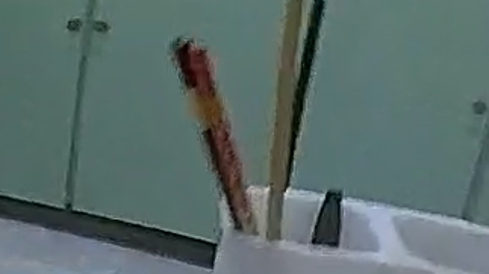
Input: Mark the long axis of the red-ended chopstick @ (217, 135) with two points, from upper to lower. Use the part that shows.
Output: (185, 37) and (248, 235)
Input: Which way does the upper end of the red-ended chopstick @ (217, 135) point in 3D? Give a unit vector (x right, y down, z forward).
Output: [-0.22, -0.78, -0.59]
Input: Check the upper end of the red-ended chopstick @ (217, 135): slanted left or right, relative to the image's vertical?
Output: left
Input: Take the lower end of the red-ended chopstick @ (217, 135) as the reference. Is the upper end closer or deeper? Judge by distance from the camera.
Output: closer
